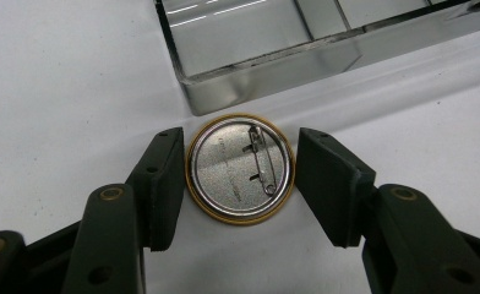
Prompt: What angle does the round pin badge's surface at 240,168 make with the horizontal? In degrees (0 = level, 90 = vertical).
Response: 0 deg

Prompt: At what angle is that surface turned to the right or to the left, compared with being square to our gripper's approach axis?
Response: 0 deg

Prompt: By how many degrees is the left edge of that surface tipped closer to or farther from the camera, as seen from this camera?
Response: Closer to the camera by 4 deg

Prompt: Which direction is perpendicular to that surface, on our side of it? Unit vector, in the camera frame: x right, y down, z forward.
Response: [0.07, -0.18, -0.98]

